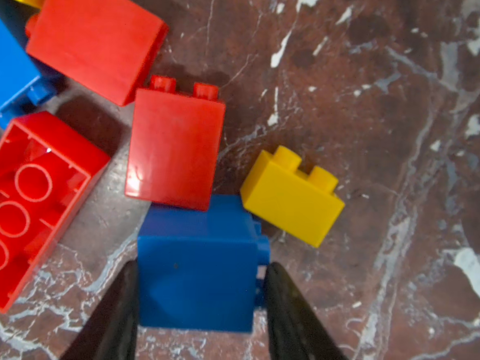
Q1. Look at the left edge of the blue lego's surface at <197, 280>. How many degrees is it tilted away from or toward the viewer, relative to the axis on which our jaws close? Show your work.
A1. Normal (right, down, forward): [0.12, 0.34, -0.93]
Line between the fingertips: [0.99, -0.02, 0.15]
Result: away by 1°

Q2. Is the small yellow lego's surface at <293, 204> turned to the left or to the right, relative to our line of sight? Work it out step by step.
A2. Normal (right, down, forward): [0.09, 0.37, -0.92]
Result: right

